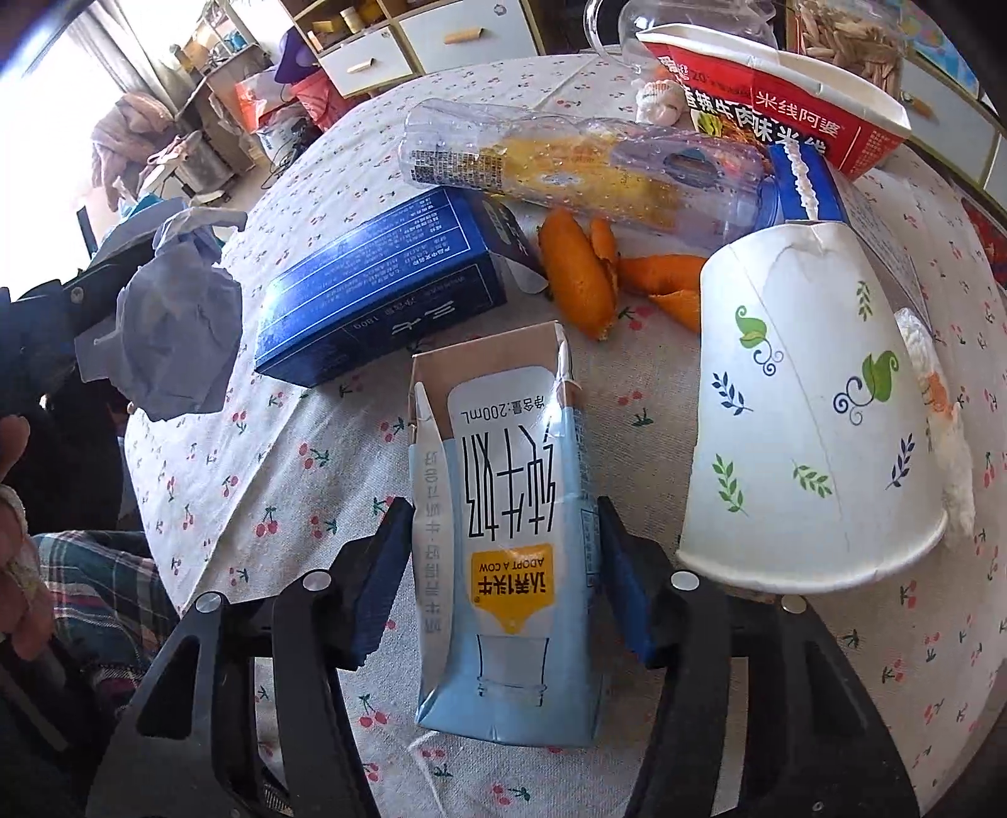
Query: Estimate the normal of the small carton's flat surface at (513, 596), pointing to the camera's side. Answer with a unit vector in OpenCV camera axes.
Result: x=-0.36, y=-0.39, z=-0.85
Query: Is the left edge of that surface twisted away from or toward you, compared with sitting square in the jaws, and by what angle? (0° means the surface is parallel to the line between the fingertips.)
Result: away by 21 degrees
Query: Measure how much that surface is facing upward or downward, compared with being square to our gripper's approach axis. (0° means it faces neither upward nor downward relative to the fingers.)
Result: up by 39 degrees
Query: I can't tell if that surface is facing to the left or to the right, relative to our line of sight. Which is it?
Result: left
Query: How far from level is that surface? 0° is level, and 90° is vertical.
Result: 5 degrees
